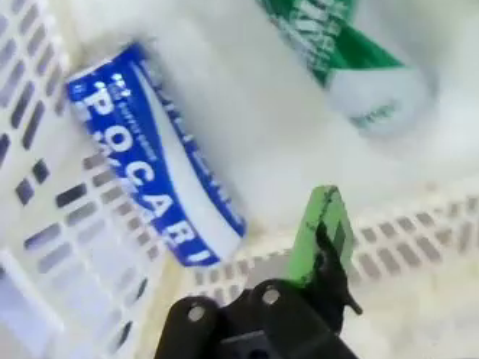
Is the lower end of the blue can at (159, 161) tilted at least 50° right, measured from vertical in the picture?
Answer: no
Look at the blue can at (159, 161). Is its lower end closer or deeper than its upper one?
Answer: deeper
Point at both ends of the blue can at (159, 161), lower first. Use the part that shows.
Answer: (222, 260) and (104, 57)
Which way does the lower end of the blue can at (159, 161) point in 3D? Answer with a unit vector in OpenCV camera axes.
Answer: (0.43, 0.77, 0.46)
